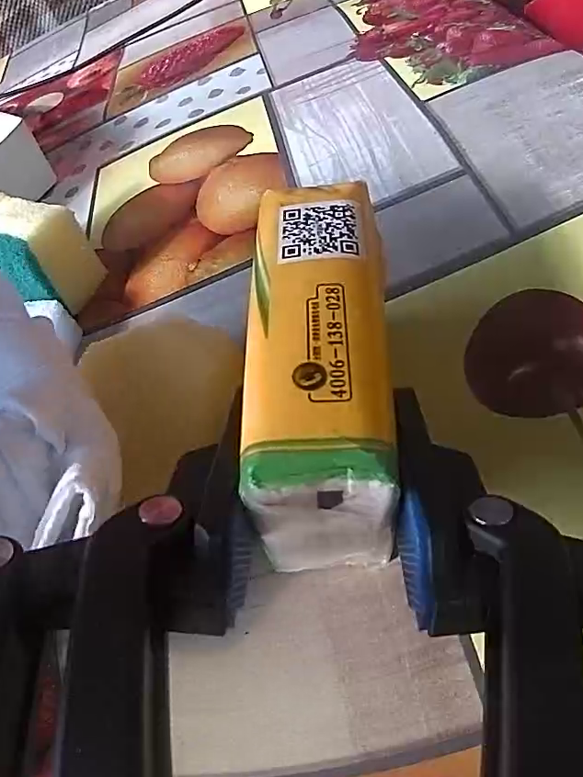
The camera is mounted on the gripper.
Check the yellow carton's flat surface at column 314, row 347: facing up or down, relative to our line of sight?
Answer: up
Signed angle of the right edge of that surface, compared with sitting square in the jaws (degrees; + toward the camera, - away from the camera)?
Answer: 4
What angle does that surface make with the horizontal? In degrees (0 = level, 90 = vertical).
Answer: 16 degrees
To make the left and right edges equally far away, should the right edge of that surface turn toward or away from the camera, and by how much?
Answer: turn it 5 degrees away from the camera
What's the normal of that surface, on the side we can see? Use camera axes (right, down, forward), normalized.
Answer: [-0.12, -0.40, -0.91]
